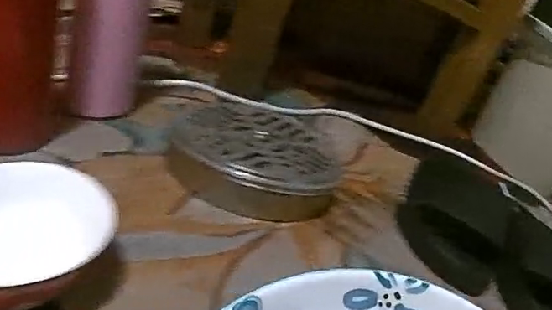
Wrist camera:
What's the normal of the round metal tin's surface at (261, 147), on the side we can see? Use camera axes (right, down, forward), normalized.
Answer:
x=0.32, y=-0.84, z=-0.43
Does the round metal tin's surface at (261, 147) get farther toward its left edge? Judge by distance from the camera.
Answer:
No
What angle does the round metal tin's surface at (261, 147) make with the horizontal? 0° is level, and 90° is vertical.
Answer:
1 deg
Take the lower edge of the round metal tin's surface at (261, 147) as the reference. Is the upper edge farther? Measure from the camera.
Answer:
Yes
